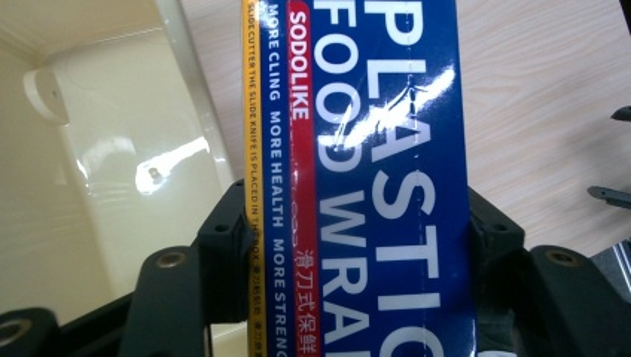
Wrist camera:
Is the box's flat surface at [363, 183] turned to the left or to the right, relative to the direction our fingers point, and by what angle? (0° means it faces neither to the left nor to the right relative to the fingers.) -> 3° to the right.
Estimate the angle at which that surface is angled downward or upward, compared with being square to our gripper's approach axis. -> 22° upward.
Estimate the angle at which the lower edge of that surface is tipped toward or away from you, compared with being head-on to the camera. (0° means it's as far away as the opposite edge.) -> 4° toward me.
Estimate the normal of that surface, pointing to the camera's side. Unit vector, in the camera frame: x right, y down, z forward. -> x=0.04, y=-0.08, z=-1.00
